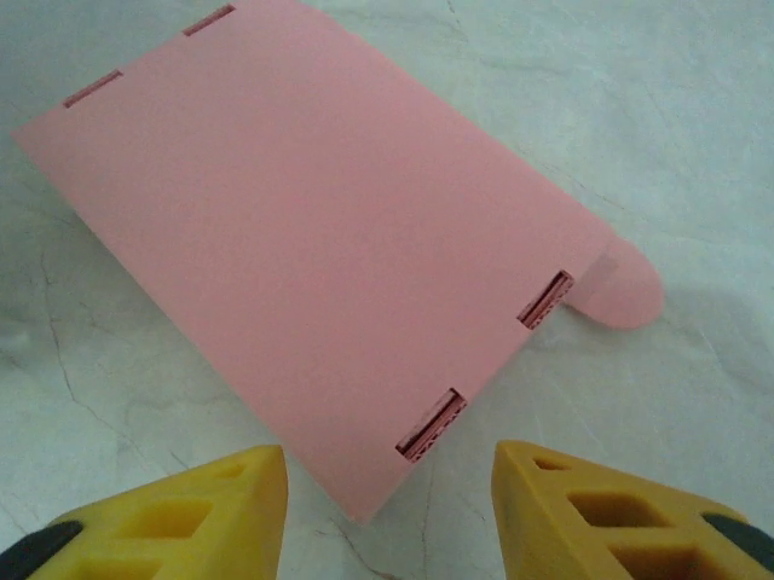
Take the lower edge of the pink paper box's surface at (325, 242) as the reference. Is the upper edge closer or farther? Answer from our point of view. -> Farther.
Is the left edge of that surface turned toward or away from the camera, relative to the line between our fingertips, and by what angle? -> 3 degrees toward.
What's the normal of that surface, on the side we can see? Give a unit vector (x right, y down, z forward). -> [0.05, -0.39, -0.92]
